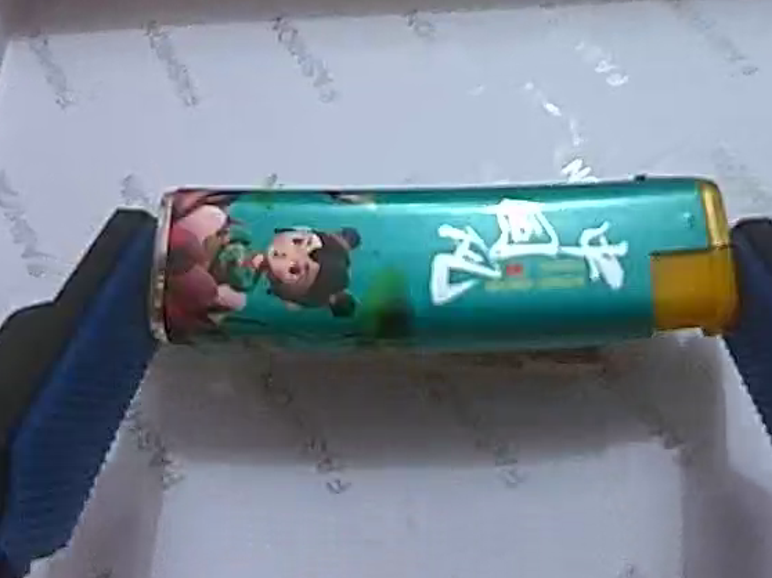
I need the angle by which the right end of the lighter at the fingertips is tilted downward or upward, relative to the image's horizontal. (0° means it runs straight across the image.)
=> Upward by 1 degree
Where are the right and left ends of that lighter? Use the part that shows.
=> 735,253 and 147,266
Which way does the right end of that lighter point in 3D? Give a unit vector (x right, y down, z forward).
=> [1.00, -0.01, -0.06]
